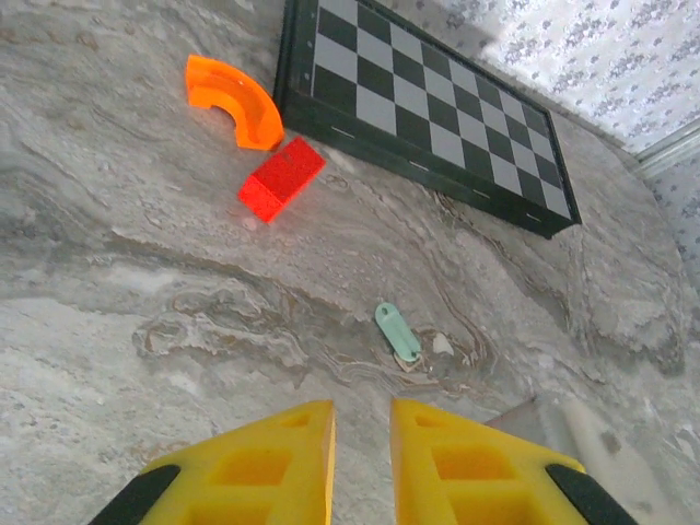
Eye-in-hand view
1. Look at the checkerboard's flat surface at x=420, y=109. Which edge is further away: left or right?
The right edge
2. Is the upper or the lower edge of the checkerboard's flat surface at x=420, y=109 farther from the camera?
The upper edge
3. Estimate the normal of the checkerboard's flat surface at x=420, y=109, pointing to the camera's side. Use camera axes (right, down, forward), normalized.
x=0.51, y=-0.40, z=-0.77
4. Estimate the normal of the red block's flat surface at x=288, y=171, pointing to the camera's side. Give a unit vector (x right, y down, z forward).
x=0.52, y=-0.38, z=-0.76
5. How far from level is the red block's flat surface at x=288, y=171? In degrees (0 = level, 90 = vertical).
2 degrees
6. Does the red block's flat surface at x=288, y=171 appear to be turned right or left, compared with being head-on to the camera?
Right
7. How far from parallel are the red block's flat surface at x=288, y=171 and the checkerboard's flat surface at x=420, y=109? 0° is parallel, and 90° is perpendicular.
2 degrees
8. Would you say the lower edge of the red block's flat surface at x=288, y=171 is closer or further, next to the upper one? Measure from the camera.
Closer
